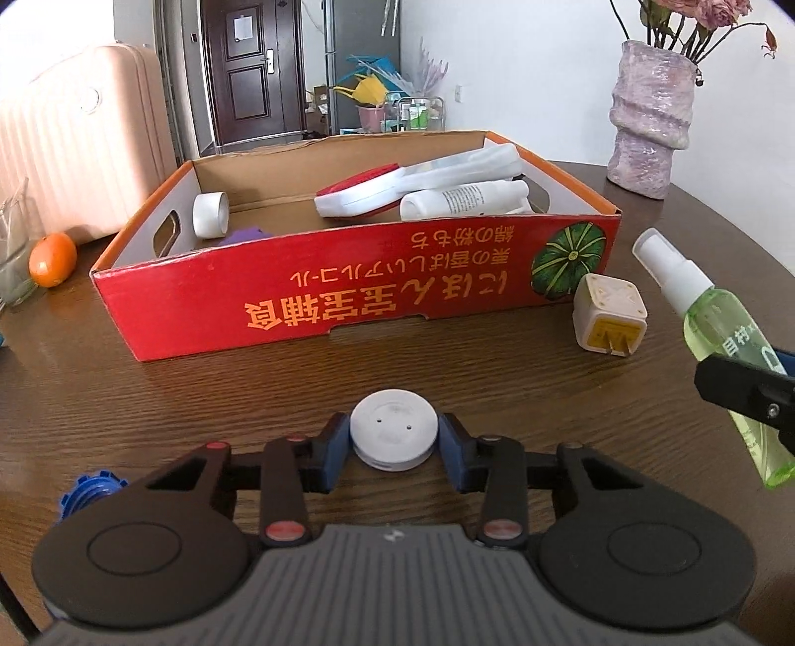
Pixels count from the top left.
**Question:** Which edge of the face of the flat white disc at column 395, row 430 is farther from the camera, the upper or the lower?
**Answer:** upper

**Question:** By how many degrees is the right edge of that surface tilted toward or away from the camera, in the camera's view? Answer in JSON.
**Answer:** {"direction": "toward", "degrees": 4}

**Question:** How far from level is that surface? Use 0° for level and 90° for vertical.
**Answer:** 8°

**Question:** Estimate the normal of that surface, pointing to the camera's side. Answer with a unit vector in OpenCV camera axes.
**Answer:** [-0.06, -0.67, -0.74]

